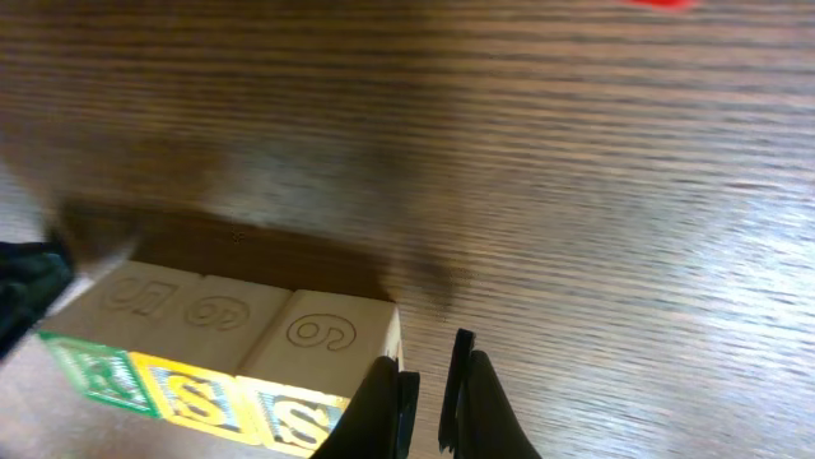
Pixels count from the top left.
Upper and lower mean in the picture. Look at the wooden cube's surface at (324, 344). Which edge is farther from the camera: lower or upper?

the upper edge

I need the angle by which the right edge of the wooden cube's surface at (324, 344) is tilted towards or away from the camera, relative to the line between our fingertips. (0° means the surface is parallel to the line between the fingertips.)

1° towards the camera

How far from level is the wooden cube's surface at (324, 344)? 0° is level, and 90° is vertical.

87°

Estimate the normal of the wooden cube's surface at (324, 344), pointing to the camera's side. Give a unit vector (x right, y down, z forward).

x=-0.01, y=-0.81, z=-0.58

